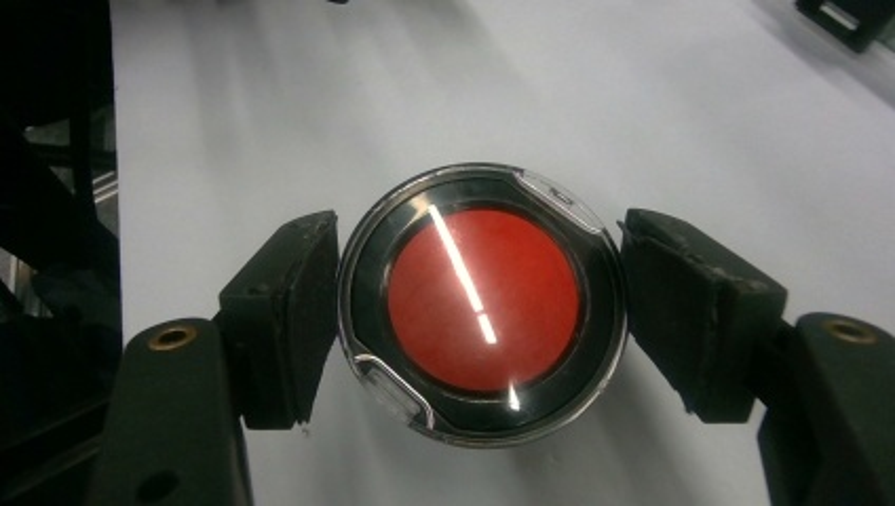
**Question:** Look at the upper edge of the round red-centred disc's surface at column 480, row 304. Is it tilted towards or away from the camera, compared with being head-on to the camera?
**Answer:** away

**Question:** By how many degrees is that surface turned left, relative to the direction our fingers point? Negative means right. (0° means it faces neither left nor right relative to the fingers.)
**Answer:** 4

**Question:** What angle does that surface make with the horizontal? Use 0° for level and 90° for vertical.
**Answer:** 10 deg

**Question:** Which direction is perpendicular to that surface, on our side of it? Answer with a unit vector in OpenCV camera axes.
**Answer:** (-0.05, -0.38, -0.92)

